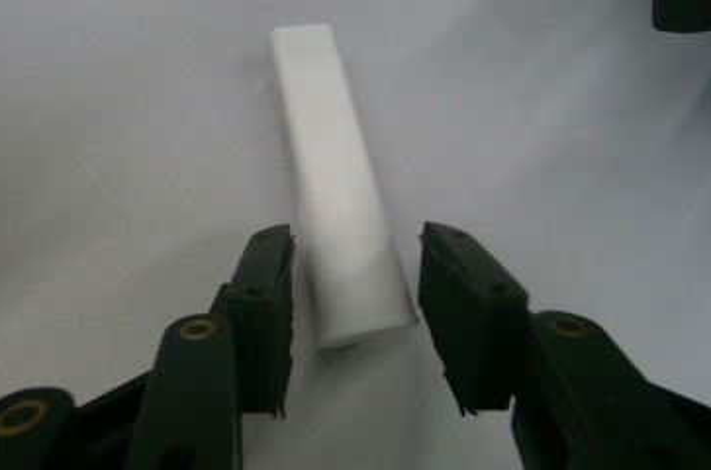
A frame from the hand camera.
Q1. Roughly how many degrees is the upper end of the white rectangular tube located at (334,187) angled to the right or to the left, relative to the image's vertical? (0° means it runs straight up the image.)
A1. 12° left

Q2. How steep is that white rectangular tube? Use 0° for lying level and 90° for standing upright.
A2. 1°

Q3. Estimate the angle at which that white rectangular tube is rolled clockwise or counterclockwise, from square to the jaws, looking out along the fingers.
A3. 12° CCW

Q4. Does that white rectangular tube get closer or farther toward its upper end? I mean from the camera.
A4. Farther

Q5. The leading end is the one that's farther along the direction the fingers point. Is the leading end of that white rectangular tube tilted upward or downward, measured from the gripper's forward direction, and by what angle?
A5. 54° up

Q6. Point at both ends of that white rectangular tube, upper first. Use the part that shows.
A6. (299,24) and (366,339)

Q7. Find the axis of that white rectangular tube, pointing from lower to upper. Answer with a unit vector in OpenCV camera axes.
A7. [-0.20, -0.93, 0.30]

